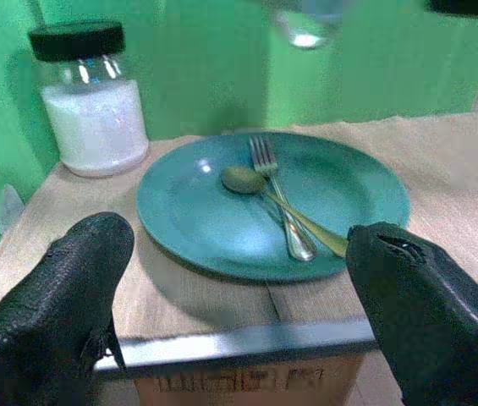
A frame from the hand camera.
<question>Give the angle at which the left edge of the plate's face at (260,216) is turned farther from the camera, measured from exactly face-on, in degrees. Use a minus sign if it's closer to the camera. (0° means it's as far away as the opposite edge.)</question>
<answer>-3</answer>
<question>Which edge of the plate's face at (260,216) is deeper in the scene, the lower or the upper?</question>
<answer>upper</answer>
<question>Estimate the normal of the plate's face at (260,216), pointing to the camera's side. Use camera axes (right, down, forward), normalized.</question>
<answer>[-0.01, -0.80, -0.61]</answer>
